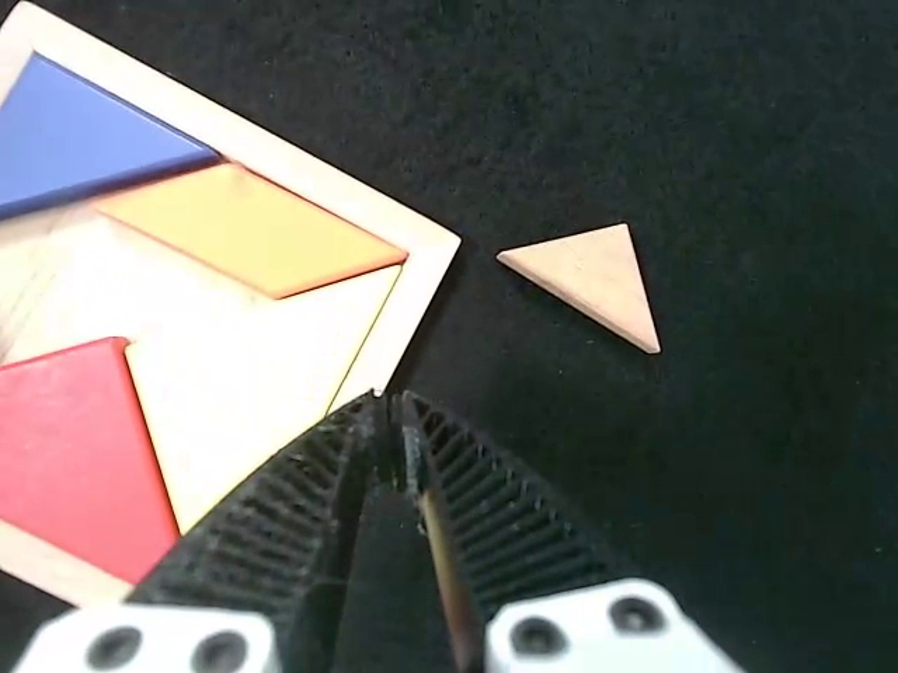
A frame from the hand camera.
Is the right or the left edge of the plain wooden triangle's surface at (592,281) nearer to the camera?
Left.

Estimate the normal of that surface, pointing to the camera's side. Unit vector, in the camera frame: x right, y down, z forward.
(0.08, 0.00, -1.00)

